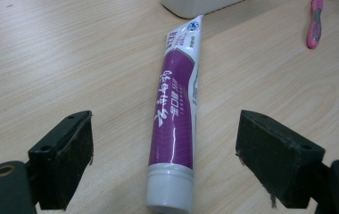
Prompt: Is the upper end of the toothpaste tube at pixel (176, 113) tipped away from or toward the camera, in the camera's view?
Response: Away.

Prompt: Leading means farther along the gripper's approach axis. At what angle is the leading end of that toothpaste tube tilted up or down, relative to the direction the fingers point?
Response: Up by 36°.

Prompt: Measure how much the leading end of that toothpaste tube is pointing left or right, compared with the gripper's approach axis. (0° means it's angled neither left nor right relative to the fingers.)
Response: Right by 12°.

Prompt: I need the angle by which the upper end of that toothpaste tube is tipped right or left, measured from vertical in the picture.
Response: Right by 6°.

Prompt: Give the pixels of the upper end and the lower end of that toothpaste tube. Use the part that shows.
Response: (186, 15) and (166, 213)

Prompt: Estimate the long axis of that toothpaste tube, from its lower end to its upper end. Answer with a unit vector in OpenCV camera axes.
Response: [0.10, -0.80, 0.60]

